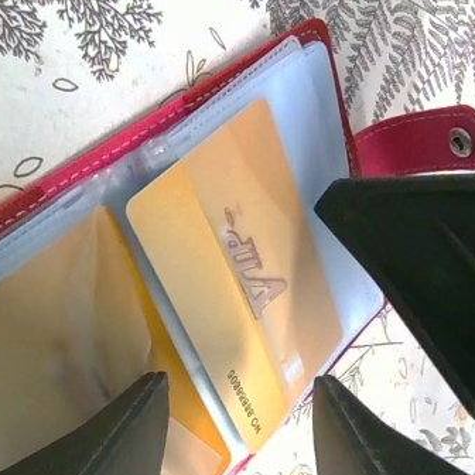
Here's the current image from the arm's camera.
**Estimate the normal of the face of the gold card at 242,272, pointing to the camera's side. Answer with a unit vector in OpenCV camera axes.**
[0.74, 0.06, -0.67]

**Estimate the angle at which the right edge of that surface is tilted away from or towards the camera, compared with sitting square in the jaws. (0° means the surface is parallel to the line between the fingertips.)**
49° away from the camera

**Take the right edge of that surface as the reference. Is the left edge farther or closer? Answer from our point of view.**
closer

